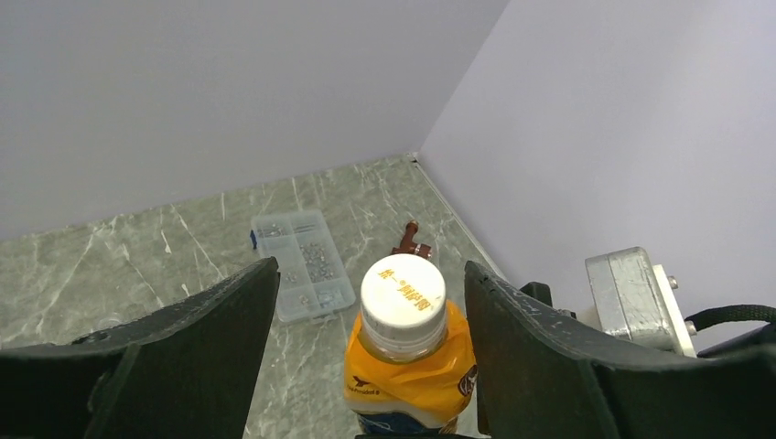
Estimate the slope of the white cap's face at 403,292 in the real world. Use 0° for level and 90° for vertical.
25°.
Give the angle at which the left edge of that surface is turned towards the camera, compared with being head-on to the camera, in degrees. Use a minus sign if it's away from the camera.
-1
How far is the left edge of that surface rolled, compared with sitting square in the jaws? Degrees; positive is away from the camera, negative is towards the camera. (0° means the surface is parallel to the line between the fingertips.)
3
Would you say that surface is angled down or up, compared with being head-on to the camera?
Up.
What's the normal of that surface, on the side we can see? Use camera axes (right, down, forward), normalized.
[-0.05, -0.58, -0.82]
